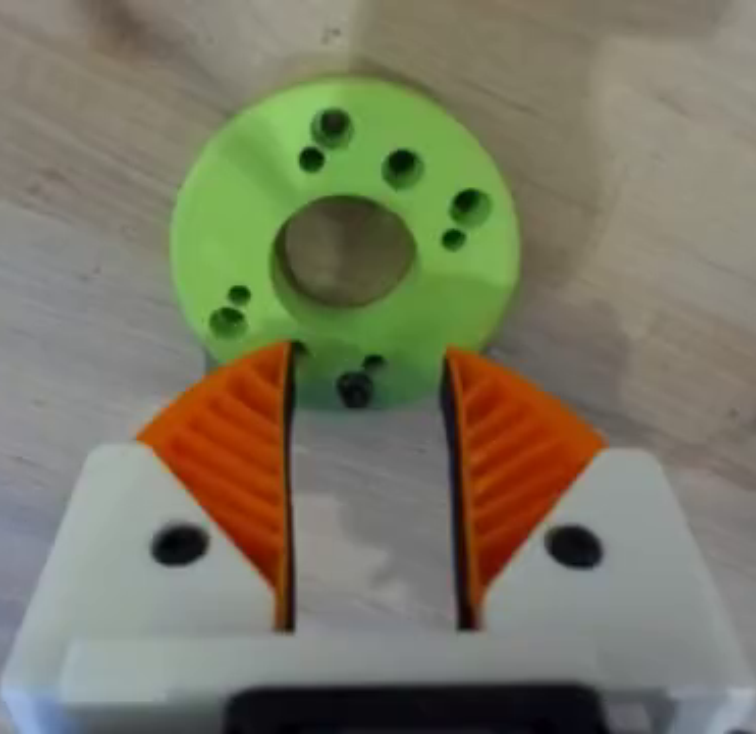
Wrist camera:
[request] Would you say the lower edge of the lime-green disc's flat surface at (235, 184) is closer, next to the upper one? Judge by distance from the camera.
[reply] Nope
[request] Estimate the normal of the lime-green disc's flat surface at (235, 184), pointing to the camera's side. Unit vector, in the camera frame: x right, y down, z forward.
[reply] x=0.08, y=0.42, z=-0.90
